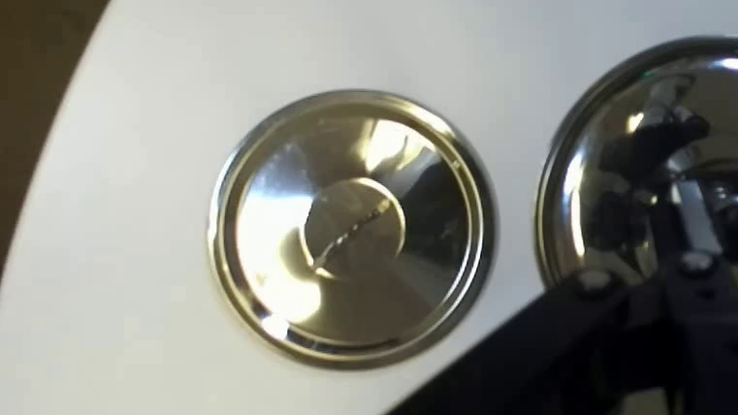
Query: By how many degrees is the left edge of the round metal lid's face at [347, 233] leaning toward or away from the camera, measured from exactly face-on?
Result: away from the camera by 15 degrees
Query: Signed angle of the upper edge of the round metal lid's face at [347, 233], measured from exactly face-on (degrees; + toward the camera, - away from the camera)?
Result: 6
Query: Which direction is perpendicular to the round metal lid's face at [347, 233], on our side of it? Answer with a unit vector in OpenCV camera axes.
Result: (-0.23, 0.07, -0.97)
